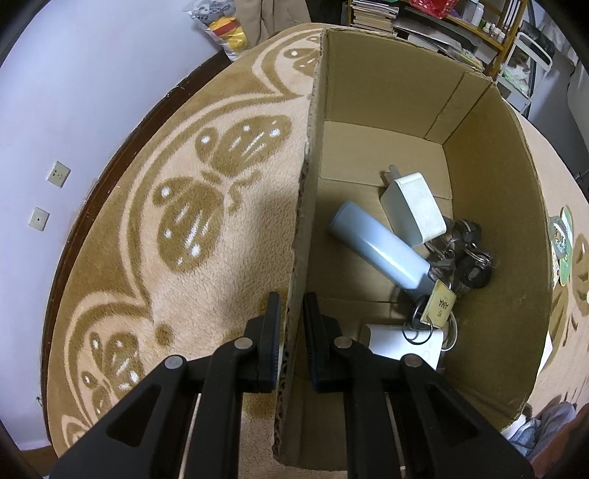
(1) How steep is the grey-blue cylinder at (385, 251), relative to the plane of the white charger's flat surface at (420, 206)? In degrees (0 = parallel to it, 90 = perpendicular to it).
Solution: 2 degrees
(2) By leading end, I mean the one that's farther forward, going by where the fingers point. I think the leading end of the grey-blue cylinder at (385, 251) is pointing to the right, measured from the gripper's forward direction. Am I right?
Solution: nope
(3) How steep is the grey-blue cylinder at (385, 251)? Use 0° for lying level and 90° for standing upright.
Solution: 5 degrees
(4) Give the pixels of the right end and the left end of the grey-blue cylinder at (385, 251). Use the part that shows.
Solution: (430, 293) and (337, 211)
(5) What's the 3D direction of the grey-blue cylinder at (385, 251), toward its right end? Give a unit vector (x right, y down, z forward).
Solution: [0.75, 0.64, -0.17]
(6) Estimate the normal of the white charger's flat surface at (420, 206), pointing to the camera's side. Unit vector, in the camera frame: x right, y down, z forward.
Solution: [-0.14, -0.14, -0.98]
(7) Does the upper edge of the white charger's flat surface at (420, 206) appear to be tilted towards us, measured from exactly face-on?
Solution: nope
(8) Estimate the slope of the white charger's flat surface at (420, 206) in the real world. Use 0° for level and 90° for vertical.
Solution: 8 degrees
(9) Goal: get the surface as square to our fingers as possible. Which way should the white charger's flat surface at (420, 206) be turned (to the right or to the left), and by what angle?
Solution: turn it 11 degrees to the right
